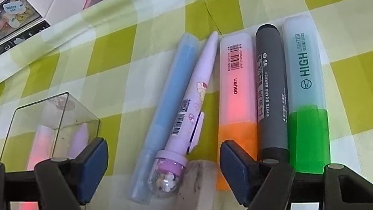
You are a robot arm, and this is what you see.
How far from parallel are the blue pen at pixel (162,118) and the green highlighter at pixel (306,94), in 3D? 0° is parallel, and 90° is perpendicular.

8°

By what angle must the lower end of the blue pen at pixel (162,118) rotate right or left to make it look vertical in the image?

turn it right by 21°

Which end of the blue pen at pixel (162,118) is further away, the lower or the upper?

the upper end

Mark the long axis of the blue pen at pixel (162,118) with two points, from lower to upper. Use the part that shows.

(131,200) and (193,35)

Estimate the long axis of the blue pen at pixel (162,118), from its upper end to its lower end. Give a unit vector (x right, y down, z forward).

x=-0.29, y=0.85, z=-0.44

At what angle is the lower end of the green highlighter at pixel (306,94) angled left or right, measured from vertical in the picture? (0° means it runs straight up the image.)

right by 4°

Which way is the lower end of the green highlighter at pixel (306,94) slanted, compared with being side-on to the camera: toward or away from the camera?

toward the camera

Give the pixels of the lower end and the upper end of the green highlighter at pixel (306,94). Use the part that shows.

(308,174) and (298,15)

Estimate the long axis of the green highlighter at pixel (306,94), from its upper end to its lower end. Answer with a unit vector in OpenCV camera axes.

x=-0.16, y=0.86, z=-0.48

